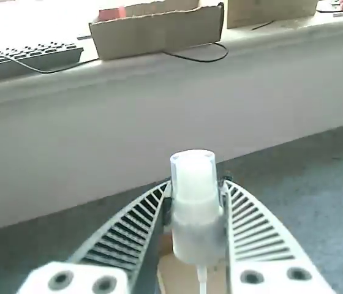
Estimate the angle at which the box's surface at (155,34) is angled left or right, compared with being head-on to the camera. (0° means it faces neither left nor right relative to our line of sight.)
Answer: 5 deg right
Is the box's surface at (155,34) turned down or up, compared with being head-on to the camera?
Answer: Down
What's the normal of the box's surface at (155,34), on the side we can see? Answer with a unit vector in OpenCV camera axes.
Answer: (0.12, 0.69, -0.71)
